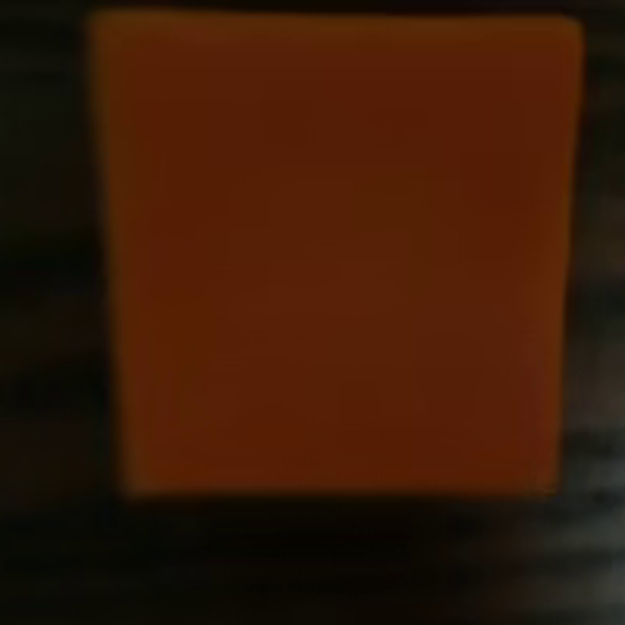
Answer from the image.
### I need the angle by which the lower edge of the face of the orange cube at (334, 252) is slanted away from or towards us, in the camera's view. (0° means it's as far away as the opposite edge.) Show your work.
Normal (right, down, forward): (-0.03, 0.11, -0.99)
Result: away by 3°

